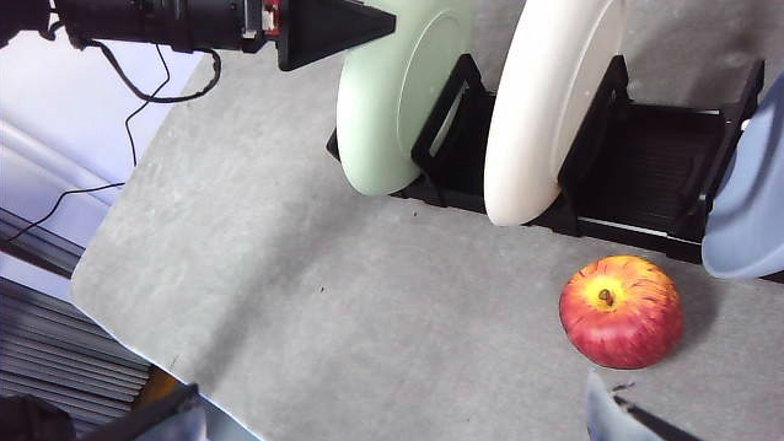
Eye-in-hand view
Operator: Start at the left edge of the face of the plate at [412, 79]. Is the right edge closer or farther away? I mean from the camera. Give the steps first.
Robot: Normal (right, down, forward): [0.82, 0.36, -0.45]
Result: Farther away.
